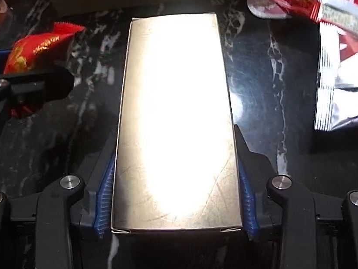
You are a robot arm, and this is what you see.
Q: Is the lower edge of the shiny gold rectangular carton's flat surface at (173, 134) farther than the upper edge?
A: no
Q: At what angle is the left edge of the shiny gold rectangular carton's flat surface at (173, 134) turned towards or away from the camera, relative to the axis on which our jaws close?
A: away by 3 degrees
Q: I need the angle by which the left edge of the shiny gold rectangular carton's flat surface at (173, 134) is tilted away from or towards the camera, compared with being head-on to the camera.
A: away by 4 degrees
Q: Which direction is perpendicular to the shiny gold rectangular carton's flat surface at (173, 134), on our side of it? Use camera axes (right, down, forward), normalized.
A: (-0.04, -0.39, -0.92)
